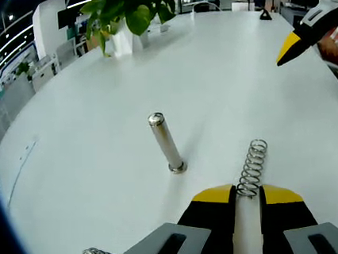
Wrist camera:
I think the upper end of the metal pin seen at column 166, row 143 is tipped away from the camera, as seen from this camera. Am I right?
No.

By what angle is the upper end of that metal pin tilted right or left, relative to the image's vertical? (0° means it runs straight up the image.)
Left by 24°.

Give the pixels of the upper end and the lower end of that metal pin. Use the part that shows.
column 153, row 113 and column 180, row 172

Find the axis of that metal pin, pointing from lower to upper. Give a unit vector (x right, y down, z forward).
x=-0.27, y=-0.72, z=-0.64

